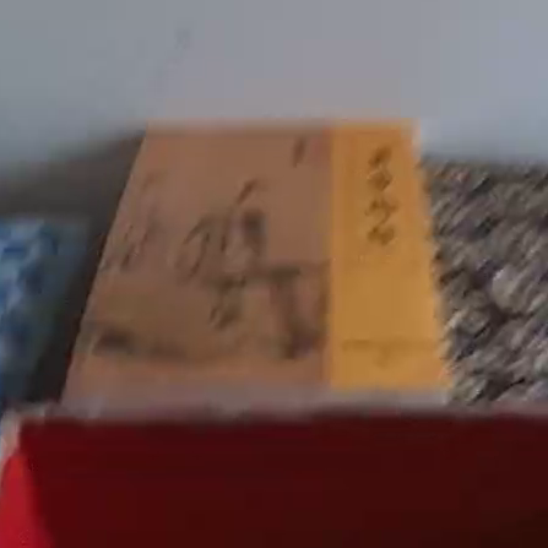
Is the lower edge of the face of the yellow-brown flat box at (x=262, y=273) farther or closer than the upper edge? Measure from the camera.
closer
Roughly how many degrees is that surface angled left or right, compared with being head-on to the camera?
left by 3 degrees
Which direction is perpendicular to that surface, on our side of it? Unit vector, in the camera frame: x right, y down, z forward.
(-0.02, -0.80, -0.60)
